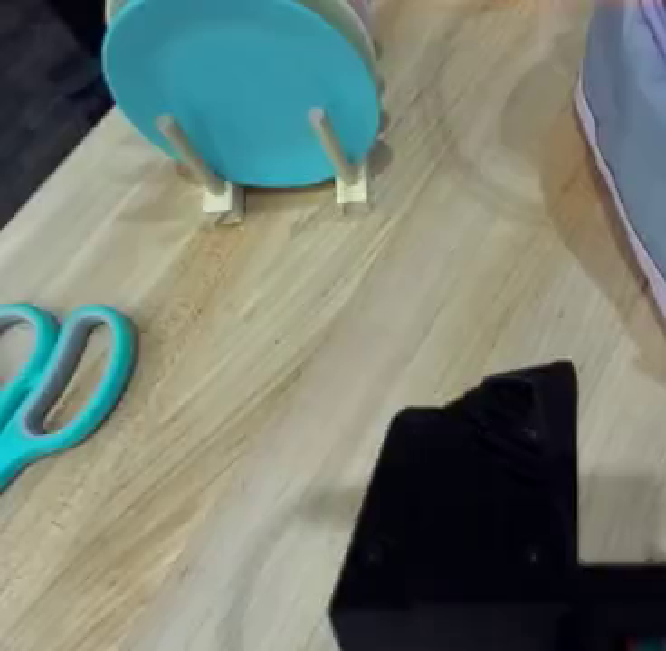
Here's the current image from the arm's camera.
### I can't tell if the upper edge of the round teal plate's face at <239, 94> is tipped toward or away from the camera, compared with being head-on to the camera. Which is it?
Toward the camera.

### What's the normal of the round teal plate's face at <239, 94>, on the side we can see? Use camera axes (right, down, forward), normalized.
[-0.04, 0.85, -0.52]

